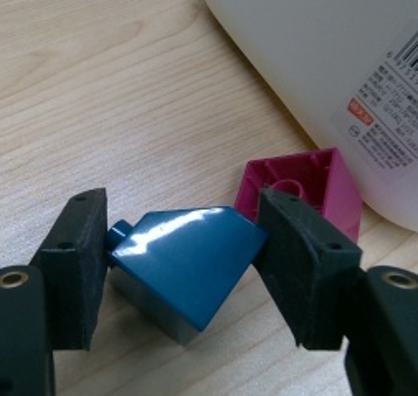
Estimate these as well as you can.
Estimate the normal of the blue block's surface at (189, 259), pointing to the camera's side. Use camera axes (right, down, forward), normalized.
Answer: x=0.24, y=-0.48, z=-0.84
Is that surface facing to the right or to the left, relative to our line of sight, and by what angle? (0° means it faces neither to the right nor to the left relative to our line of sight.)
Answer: 12° to the right
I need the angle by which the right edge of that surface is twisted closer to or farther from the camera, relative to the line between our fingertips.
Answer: 5° farther from the camera
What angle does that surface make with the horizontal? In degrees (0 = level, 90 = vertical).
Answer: 4°
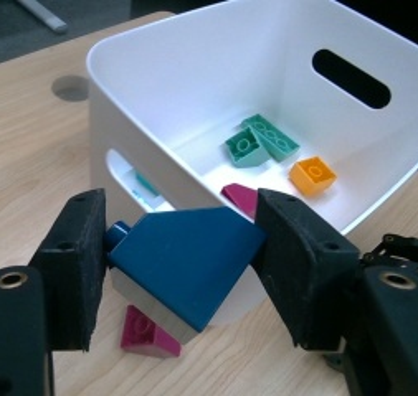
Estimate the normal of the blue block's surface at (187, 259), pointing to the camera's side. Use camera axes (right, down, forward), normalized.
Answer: x=0.14, y=-0.57, z=-0.81
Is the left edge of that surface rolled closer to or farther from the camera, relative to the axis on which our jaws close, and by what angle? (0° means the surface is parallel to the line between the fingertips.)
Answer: 0°
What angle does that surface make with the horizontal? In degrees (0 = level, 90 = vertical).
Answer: 9°
